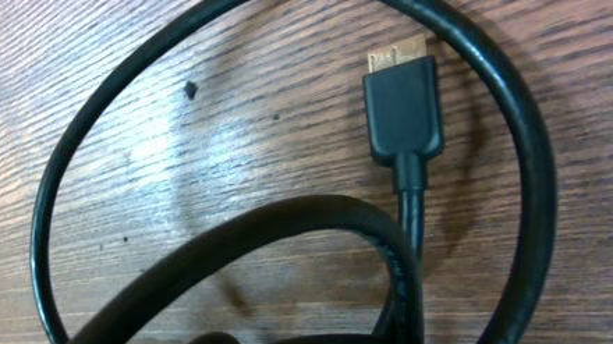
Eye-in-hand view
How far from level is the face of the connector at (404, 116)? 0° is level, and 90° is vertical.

6°

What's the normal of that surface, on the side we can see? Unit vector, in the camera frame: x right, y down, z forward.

[-0.29, 0.00, -0.96]

